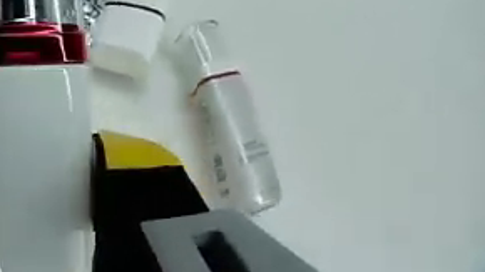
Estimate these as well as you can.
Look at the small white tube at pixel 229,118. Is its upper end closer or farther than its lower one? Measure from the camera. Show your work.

Ends: upper 193,24; lower 257,212
Axis, lower to upper (right, down, forward): x=-0.36, y=-0.91, z=0.19
Result: Farther

